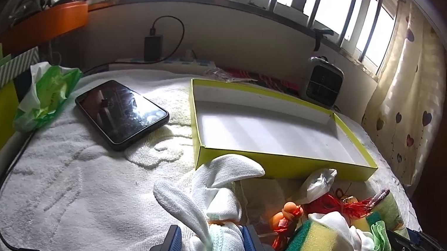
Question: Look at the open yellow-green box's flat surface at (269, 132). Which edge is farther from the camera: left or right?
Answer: The right edge.

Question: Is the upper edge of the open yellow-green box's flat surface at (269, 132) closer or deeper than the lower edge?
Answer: Deeper.

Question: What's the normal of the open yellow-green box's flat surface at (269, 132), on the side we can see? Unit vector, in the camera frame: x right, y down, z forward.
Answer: [0.23, -0.81, -0.54]

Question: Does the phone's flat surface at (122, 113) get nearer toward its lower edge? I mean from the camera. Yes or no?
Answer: Yes.

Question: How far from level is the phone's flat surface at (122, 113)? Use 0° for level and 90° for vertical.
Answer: 5 deg.

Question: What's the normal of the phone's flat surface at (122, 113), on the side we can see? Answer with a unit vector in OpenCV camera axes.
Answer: [0.19, -0.76, -0.62]

